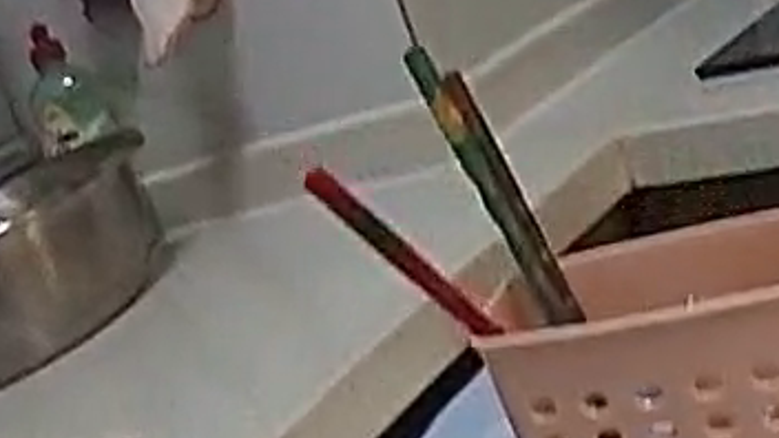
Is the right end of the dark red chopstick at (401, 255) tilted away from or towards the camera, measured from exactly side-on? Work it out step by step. Ends: right (498, 339); left (305, 172)
Axis, left to right (right, down, forward): [0.72, 0.63, 0.30]
Result: Away from the camera.
